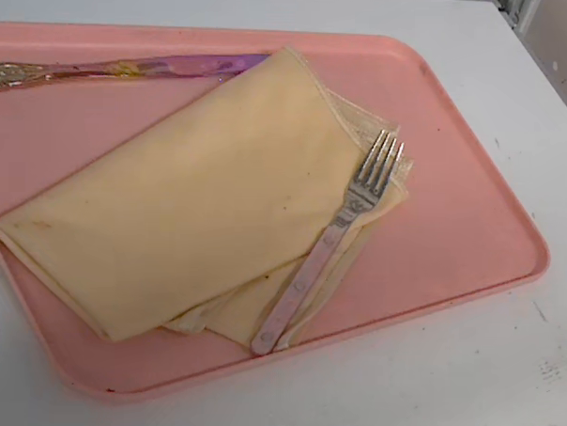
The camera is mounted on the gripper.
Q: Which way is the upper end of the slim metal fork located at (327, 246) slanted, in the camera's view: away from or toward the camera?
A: away
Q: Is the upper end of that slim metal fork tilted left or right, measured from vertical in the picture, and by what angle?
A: 34 deg right
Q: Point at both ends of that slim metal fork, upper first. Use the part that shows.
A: (399, 137) and (255, 354)
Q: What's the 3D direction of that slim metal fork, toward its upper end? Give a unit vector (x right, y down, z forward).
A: (0.47, -0.57, 0.67)
